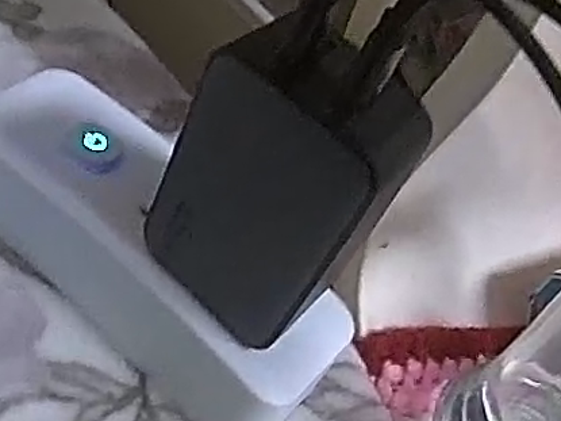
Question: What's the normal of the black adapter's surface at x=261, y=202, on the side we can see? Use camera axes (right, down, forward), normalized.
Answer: (-0.48, 0.44, -0.76)

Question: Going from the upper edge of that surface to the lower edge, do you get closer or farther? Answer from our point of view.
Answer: Farther.

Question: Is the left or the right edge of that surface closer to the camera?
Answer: The right edge.

